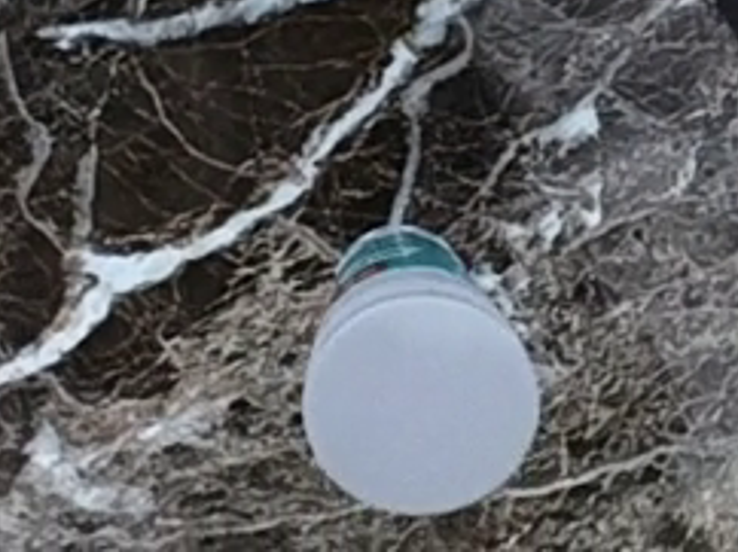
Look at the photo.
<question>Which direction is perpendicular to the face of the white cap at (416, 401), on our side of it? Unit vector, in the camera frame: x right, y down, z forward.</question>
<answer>(-0.02, 0.11, -0.99)</answer>
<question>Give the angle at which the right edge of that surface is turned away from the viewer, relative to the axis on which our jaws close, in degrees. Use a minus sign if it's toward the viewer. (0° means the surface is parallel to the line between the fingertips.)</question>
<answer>0</answer>
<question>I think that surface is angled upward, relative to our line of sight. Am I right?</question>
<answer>Nope</answer>
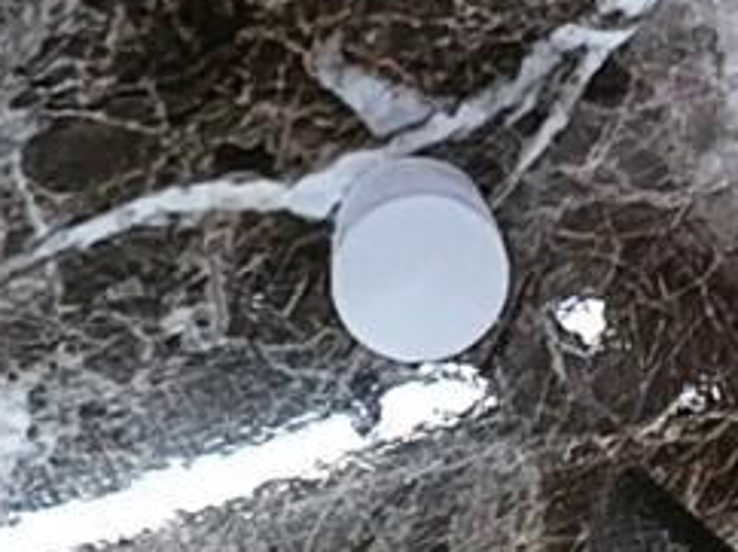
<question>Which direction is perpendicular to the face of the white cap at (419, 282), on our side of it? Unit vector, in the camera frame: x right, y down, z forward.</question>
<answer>(0.00, 0.26, -0.97)</answer>
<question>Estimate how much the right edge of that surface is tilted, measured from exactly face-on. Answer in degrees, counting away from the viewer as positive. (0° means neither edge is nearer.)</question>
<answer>3</answer>
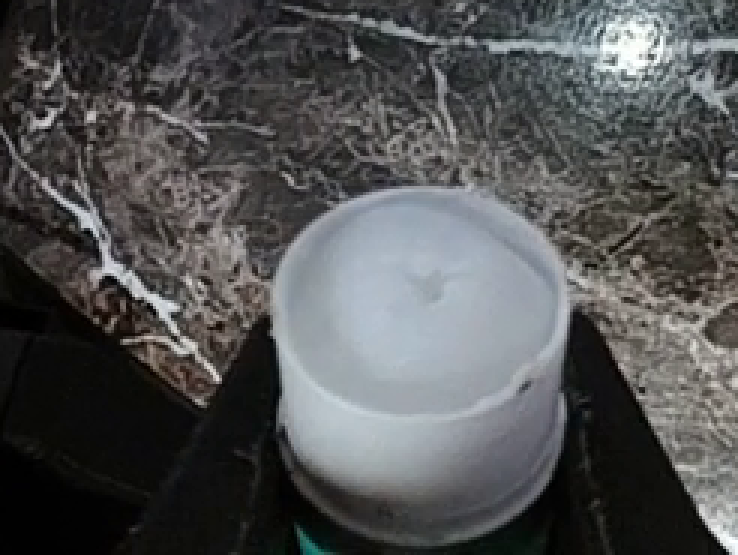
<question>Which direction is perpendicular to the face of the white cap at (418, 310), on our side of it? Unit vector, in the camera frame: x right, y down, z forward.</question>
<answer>(-0.08, -0.38, -0.92)</answer>
